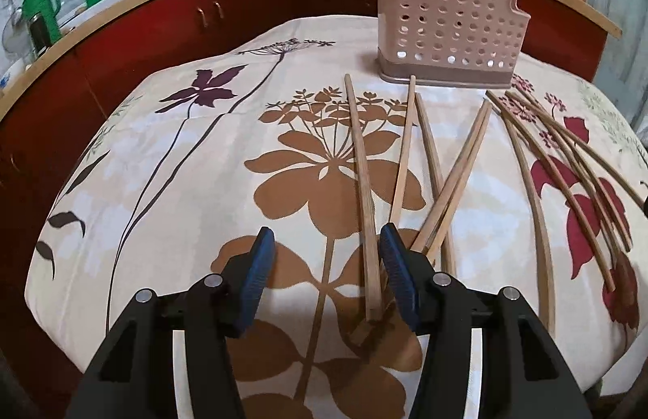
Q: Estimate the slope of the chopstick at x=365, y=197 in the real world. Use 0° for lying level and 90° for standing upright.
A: 1 degree
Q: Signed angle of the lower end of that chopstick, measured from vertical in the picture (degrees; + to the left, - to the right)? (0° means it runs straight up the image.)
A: -7
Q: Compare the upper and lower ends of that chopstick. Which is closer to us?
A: lower
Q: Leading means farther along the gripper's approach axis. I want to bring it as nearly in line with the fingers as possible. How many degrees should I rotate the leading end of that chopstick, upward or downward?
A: turn it down by 33 degrees
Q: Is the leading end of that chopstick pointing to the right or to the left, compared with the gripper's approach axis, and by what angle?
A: right by 1 degree
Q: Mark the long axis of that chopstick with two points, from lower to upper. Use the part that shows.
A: x=376, y=320 and x=348, y=73
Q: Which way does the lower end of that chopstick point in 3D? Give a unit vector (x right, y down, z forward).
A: (-0.01, 0.84, -0.55)
